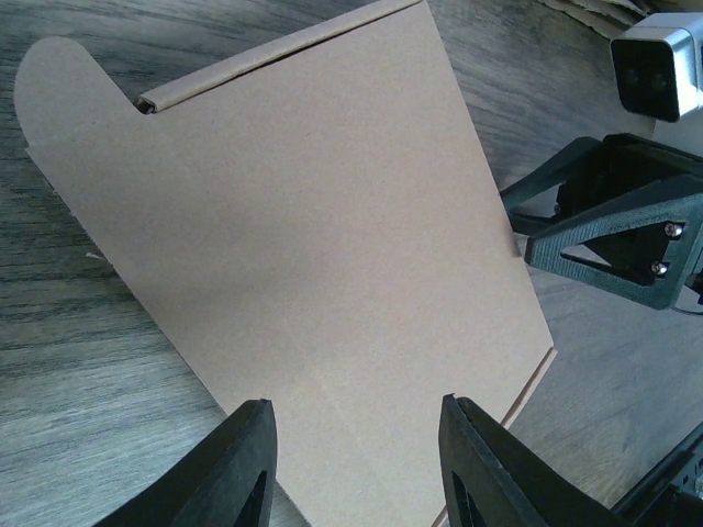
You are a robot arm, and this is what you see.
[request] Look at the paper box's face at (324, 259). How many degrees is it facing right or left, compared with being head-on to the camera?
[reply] 33° right
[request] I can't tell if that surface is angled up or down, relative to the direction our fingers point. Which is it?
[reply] up
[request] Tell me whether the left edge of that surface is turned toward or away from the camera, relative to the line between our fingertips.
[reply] toward
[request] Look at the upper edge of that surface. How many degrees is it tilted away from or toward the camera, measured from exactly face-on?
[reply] 1° away
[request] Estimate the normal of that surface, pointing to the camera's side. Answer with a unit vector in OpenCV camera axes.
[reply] x=0.59, y=-0.01, z=-0.80
